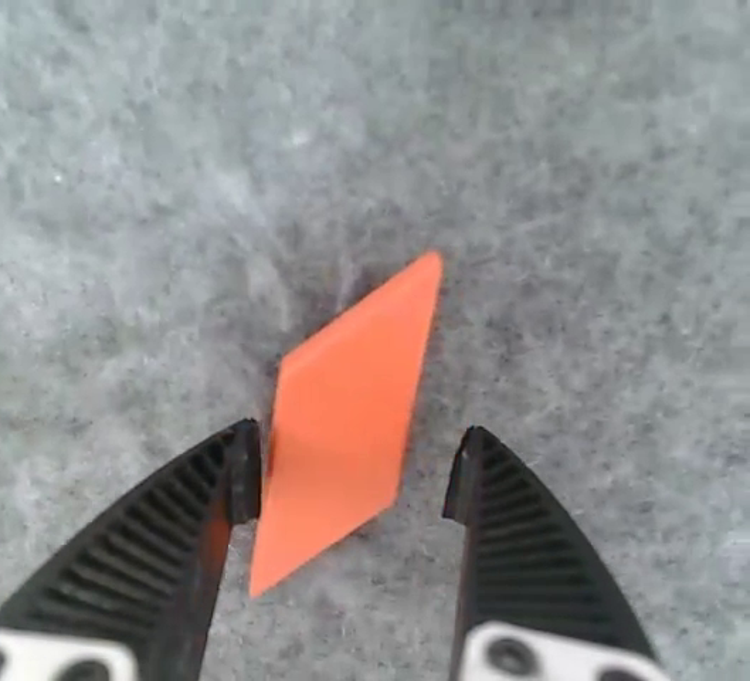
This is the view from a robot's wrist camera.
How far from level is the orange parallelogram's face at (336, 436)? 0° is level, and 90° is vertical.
7°
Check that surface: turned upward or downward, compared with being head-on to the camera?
down
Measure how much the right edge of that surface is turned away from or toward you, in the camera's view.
away by 3°
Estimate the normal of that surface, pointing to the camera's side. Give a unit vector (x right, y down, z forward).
x=0.10, y=0.33, z=-0.94
